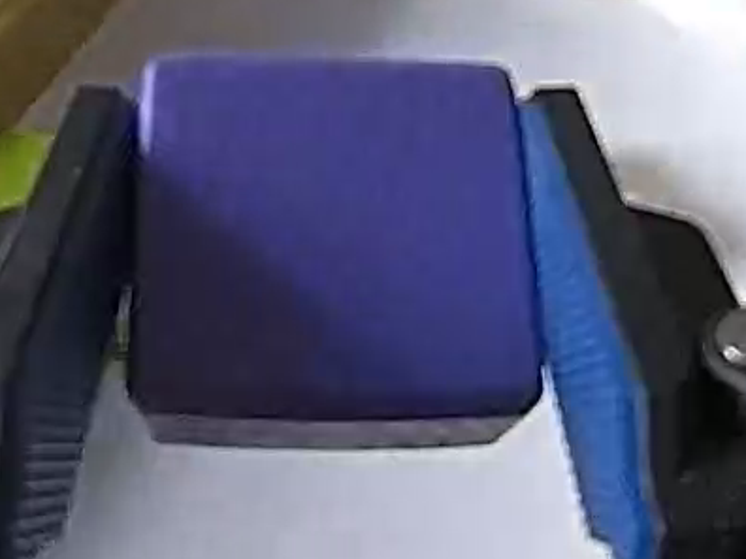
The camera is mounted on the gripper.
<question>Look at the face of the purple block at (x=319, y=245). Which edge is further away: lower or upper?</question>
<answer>upper</answer>
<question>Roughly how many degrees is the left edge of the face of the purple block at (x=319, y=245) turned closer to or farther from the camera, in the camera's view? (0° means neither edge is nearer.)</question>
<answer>2° closer</answer>
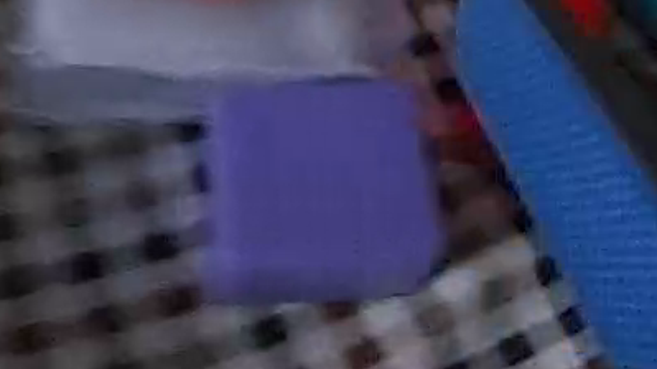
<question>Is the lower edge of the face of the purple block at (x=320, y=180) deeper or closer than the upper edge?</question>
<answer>closer</answer>
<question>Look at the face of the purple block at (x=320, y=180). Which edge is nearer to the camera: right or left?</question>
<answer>left</answer>
